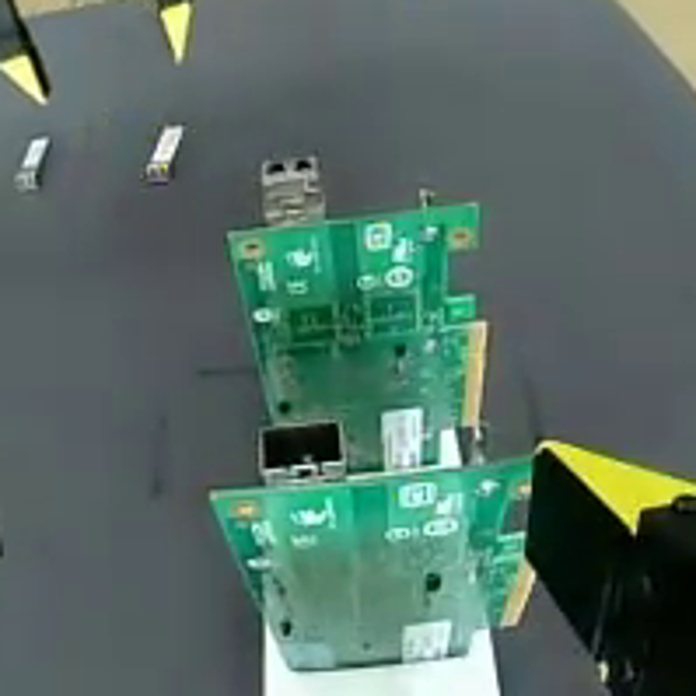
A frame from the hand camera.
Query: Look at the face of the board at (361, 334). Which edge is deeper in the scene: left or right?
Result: the right edge
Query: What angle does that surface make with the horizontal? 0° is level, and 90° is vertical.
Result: 90°
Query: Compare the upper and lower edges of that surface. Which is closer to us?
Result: the upper edge
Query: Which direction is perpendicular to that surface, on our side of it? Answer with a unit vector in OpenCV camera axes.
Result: [0.09, 0.75, -0.66]
